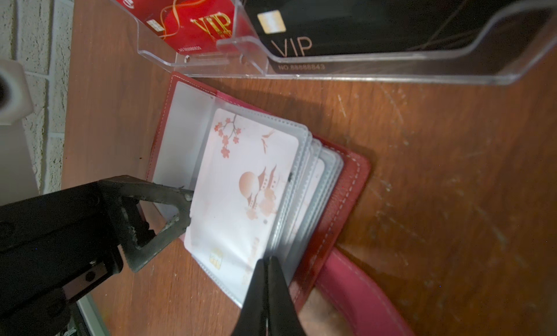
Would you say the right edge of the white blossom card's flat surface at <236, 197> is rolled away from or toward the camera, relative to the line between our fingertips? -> Toward
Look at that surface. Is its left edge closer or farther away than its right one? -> Farther away
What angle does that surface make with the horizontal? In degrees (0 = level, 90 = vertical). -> 1 deg
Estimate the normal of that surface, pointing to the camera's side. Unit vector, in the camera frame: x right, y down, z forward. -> [-0.52, 0.04, -0.85]
